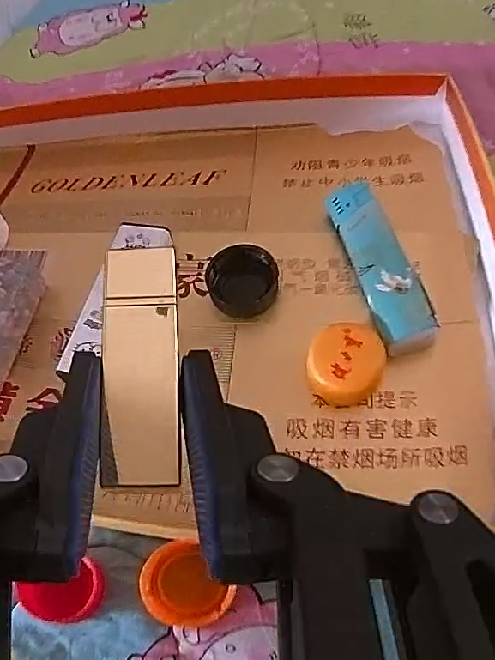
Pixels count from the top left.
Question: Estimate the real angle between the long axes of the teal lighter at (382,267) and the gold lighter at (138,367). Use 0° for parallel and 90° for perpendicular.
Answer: 13 deg

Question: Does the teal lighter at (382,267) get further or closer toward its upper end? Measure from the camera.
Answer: Further

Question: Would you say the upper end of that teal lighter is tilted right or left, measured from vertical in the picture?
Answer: Left

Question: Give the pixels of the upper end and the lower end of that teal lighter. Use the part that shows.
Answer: (342,187) and (417,349)

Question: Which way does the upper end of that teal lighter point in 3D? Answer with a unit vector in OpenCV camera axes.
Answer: [-0.22, -0.84, 0.50]

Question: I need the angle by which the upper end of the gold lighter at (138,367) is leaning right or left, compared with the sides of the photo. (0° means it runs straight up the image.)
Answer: 0 deg

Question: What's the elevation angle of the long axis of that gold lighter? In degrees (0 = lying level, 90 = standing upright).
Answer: 13 deg

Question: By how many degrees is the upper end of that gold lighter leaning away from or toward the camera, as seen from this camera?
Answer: Away from the camera by 17 deg

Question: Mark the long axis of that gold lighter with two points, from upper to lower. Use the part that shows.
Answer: (138,246) and (139,487)

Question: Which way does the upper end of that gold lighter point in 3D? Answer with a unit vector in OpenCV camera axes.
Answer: [-0.09, -0.94, 0.34]

